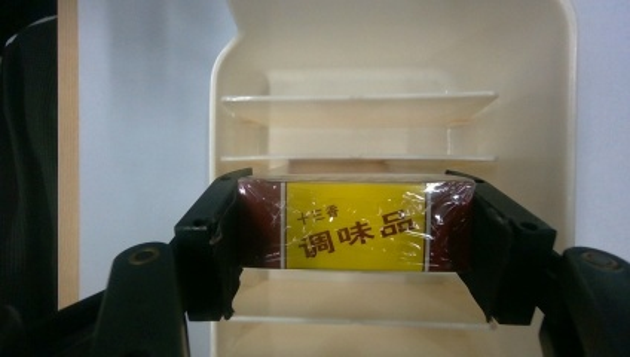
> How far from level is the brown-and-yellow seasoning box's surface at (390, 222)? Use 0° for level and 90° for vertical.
10 degrees.
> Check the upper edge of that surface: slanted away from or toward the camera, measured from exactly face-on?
Toward.
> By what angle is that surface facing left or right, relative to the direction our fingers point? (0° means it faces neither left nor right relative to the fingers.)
Right by 1 degree.
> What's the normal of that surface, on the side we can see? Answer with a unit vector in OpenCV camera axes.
(0.02, 0.17, -0.99)
